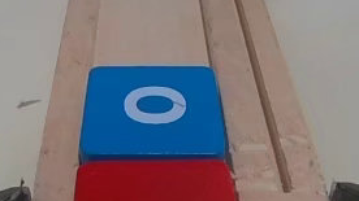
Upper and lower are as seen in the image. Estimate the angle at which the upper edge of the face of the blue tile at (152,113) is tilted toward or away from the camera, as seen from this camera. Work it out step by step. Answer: Normal (right, down, forward): (0.00, -0.79, -0.61)
Result: 51° away
